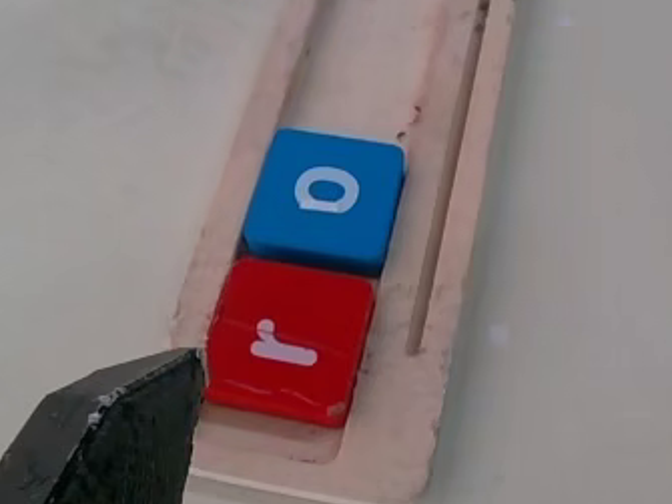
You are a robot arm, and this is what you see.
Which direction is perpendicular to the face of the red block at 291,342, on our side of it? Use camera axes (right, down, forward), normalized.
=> (-0.05, -0.48, -0.88)
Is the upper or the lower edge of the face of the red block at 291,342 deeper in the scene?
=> the upper edge
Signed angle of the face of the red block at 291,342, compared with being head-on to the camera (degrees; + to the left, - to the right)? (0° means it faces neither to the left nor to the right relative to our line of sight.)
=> 6
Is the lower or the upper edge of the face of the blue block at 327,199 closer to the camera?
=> the lower edge
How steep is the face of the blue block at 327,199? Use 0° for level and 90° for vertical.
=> 2 degrees
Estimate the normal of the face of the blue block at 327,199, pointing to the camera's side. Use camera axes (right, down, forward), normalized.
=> (-0.04, -0.47, -0.88)
